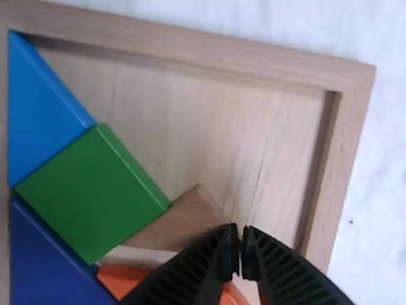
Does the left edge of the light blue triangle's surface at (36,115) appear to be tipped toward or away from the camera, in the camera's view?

away

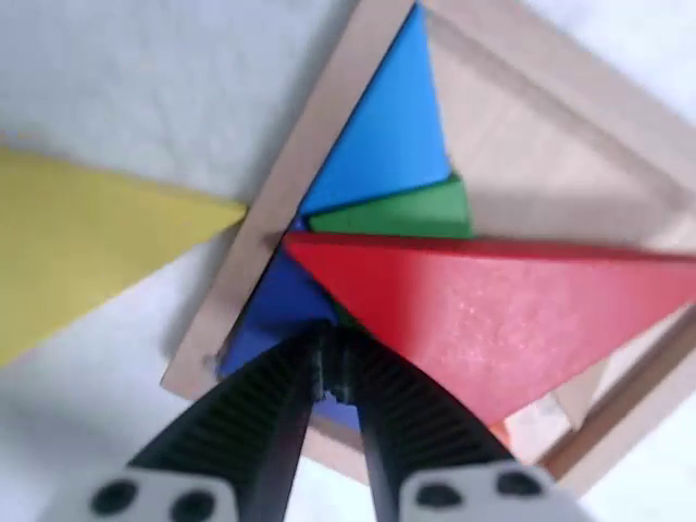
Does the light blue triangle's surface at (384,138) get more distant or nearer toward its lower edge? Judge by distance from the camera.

more distant

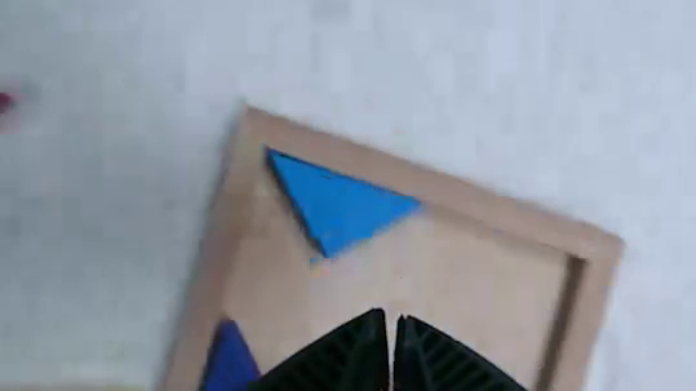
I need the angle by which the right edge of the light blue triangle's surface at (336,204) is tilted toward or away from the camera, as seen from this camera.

3° toward

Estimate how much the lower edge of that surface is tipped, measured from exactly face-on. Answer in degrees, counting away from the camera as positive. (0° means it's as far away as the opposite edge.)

-2

